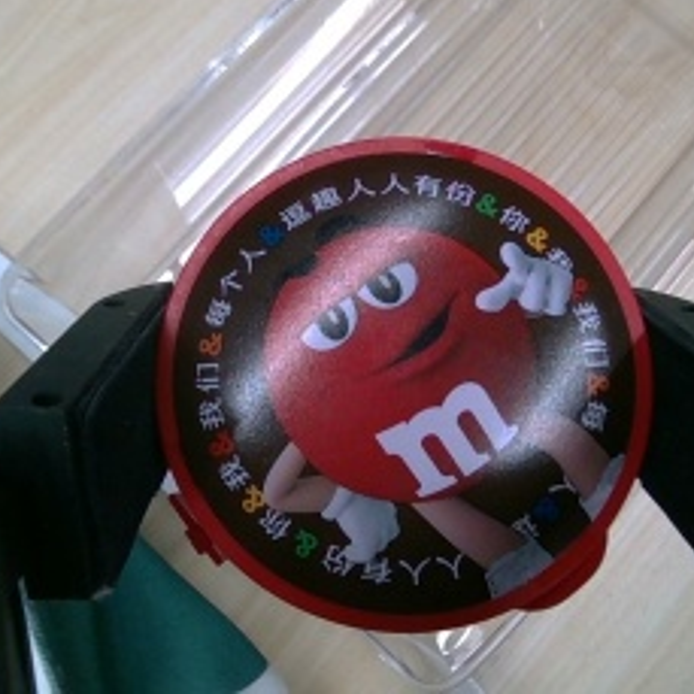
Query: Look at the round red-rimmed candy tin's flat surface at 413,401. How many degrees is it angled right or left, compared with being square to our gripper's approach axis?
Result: 1 degree left
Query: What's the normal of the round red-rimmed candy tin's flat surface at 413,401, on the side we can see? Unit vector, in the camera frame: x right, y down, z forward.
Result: (-0.02, -0.07, -1.00)
